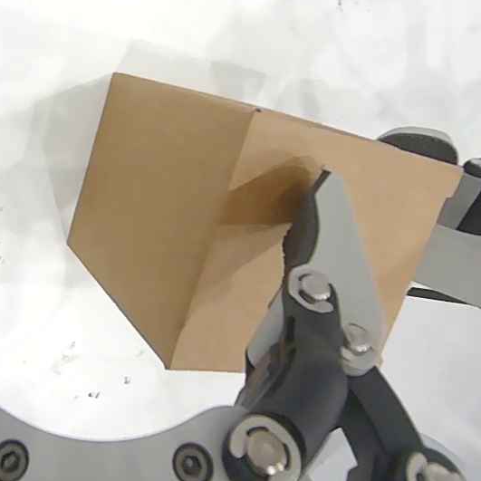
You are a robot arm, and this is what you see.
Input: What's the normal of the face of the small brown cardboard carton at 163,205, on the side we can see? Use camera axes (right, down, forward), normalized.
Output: [-0.68, -0.01, -0.73]
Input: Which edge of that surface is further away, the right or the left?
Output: left
